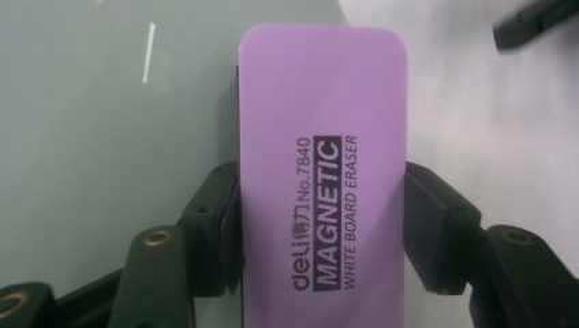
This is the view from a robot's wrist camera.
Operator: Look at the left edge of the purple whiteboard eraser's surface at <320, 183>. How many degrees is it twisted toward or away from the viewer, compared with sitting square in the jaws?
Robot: toward the viewer by 6 degrees
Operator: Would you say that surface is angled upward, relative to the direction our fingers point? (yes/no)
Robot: yes
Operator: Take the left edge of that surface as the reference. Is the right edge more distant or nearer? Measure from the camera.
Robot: more distant
